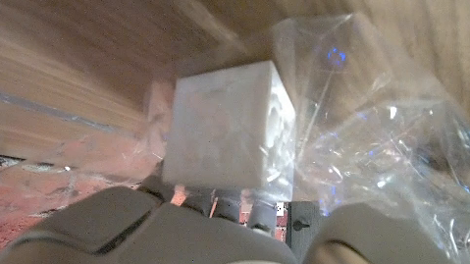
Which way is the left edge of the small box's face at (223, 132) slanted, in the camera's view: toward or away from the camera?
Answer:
away
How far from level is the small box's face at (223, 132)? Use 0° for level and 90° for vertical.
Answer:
85°
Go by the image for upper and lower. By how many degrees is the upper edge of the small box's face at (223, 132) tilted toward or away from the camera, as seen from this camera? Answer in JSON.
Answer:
{"direction": "away", "degrees": 17}
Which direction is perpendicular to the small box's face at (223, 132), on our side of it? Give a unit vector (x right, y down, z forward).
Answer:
x=-0.44, y=-0.26, z=-0.86
